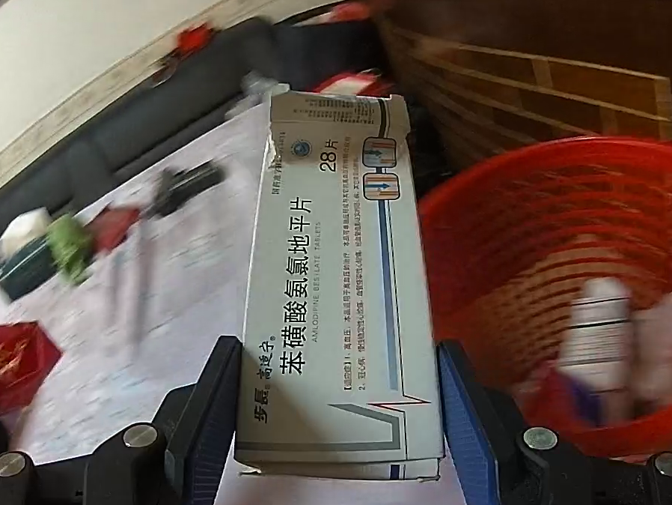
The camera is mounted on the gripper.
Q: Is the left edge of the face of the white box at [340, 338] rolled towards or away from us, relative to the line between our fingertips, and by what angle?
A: Away by 2°
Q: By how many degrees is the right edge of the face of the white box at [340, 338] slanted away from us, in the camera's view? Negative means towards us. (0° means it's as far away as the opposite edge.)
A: -1
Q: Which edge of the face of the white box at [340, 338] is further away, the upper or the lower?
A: Upper
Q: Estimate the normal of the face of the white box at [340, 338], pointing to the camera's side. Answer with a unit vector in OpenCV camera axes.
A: [-0.02, -0.54, -0.84]
